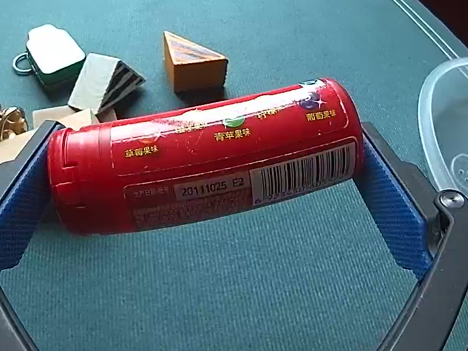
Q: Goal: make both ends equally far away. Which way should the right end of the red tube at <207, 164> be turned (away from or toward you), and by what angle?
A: Turn it 4 degrees toward me
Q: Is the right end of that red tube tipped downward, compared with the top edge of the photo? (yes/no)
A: No
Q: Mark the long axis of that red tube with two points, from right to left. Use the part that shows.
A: <359, 122> and <51, 188>
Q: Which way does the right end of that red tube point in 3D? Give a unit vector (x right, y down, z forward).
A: (0.97, -0.23, 0.12)
